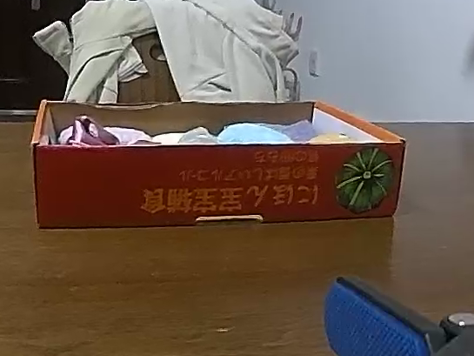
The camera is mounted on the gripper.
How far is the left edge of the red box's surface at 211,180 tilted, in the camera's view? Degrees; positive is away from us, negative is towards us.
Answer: -13
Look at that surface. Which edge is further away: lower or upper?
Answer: The lower edge
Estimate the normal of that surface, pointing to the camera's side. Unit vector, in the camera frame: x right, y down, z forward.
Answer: [0.25, 0.30, -0.92]
